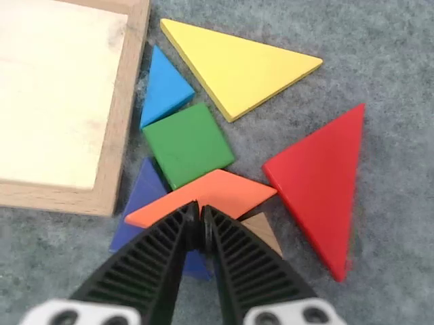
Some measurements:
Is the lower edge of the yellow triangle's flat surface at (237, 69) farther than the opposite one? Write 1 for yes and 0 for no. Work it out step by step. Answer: Normal (right, down, forward): x=0.18, y=-0.23, z=-0.96
Result: 0
